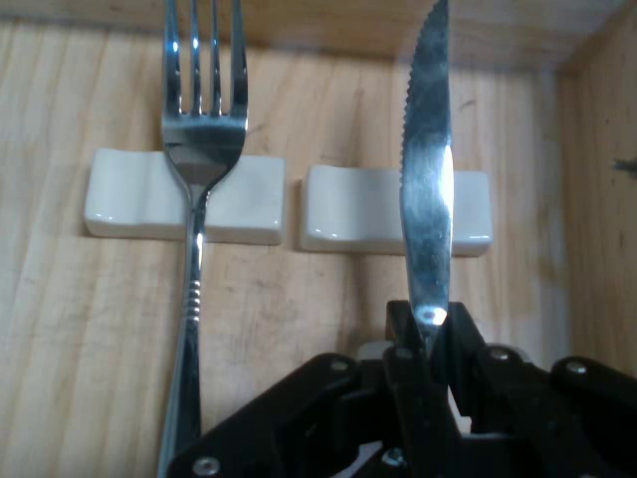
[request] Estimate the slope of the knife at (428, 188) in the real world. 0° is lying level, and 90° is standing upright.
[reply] 16°
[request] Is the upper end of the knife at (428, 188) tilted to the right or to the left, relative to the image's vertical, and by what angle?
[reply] 0°
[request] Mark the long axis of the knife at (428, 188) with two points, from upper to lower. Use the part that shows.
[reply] (430, 0) and (428, 365)
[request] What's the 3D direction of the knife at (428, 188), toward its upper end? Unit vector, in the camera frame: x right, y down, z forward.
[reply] (0.02, -1.00, 0.06)
